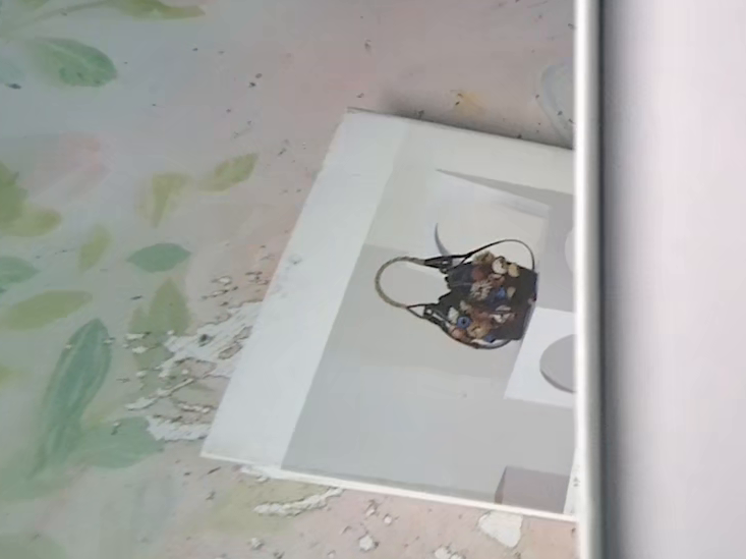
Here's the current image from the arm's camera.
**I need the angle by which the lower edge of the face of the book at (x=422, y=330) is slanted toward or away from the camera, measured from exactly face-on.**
17° toward

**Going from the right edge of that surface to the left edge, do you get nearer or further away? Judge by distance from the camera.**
further away

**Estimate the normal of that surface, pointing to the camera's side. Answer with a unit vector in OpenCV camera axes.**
(-0.26, -0.35, -0.90)

